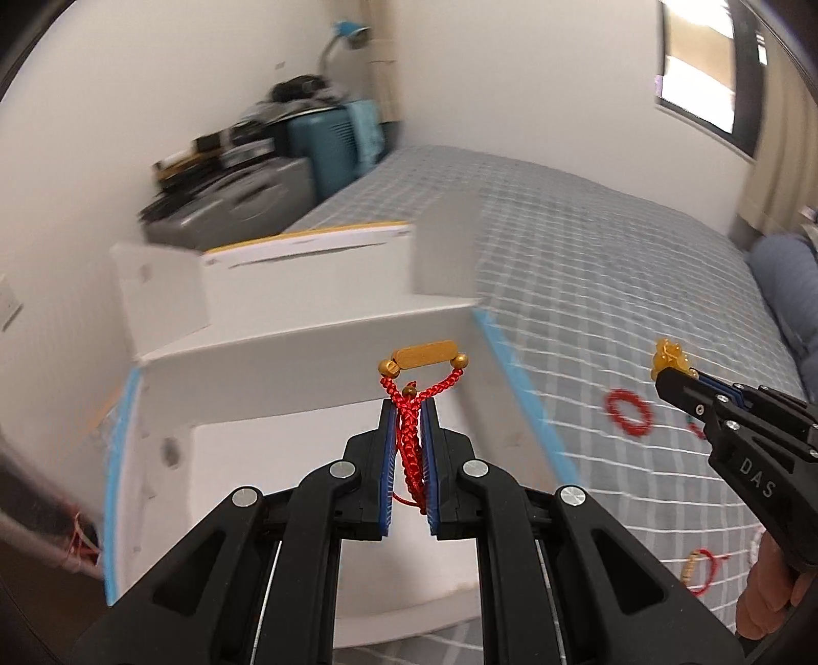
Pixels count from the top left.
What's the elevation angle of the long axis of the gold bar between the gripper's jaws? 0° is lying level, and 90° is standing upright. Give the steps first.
Ends: right <459, 348>; left <392, 361>
Axis, left to right (right, down, forward): x=0.91, y=-0.14, z=0.40
Up: x=0.02, y=-0.73, z=-0.68
Result: 9 degrees.
